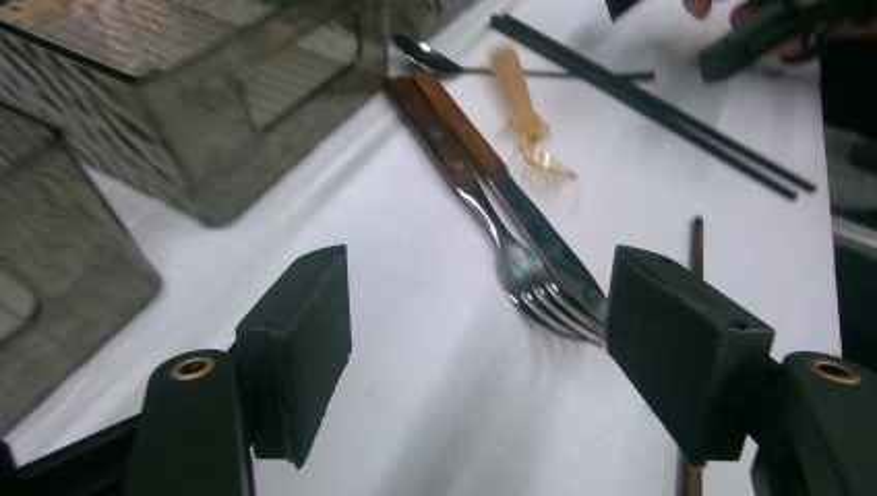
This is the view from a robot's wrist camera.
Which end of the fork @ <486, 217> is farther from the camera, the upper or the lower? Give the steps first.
Ends: lower <581, 357>; upper <392, 76>
Axis, upper to lower (right, down, forward): [0.44, 0.76, -0.48]
Result: upper

